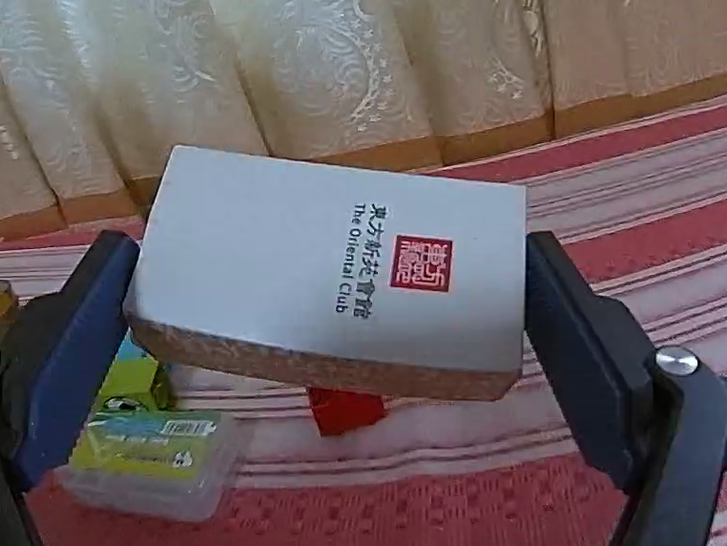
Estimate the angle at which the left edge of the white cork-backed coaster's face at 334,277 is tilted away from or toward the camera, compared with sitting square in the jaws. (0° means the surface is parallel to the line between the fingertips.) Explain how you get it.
Normal (right, down, forward): x=0.03, y=-0.39, z=-0.92
Line between the fingertips: x=1.00, y=-0.01, z=0.07
Result: 2 degrees away

